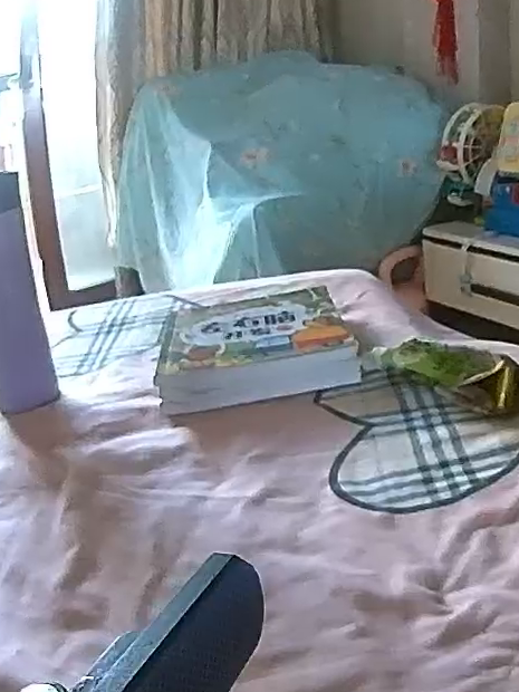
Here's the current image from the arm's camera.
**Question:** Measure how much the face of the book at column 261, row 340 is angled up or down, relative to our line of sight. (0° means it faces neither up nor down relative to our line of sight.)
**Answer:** Up by 70 degrees.

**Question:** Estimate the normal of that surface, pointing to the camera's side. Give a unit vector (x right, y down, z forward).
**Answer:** x=-0.13, y=-0.93, z=-0.34

